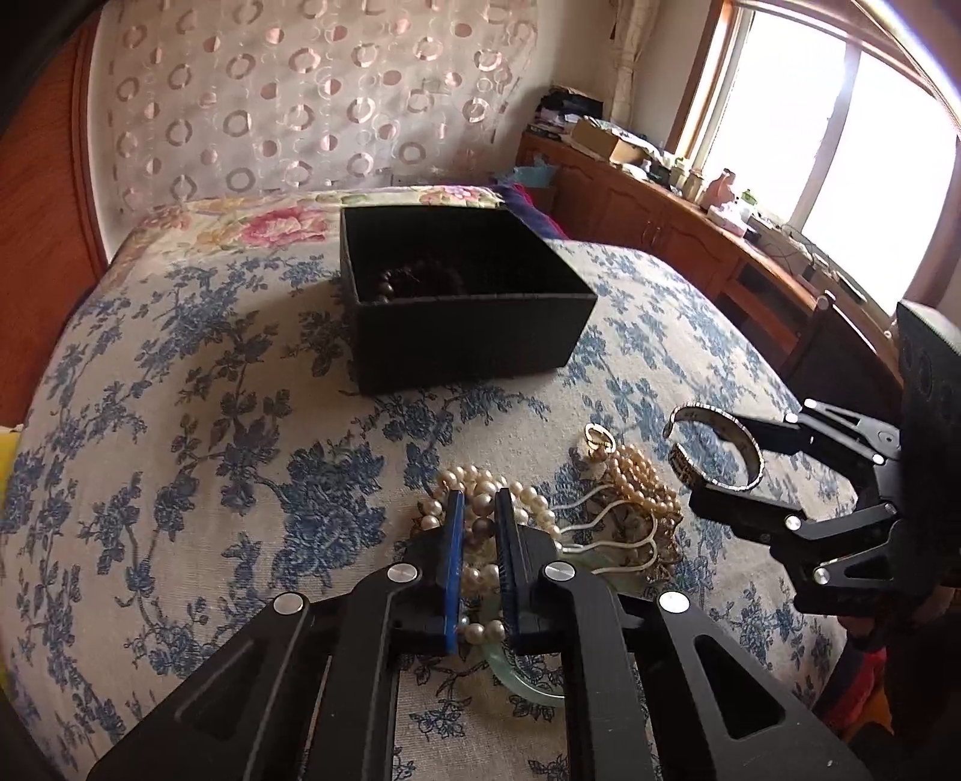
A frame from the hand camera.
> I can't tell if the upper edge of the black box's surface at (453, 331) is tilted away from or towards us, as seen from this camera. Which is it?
Towards us.
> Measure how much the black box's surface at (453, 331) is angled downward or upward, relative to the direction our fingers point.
Downward by 38 degrees.
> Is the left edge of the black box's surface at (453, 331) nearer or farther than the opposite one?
Nearer.
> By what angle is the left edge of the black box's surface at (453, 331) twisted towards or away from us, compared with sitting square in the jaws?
Towards us by 20 degrees.
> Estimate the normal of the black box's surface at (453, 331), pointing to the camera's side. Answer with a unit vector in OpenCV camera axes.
x=0.35, y=0.73, z=-0.59
